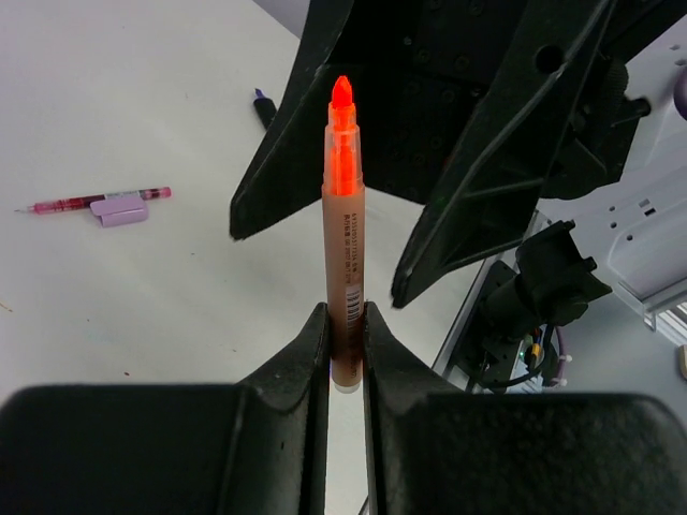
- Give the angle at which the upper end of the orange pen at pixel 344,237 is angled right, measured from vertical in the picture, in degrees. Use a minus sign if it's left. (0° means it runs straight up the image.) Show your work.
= Ends: upper 340,76; lower 348,392
Result: -1
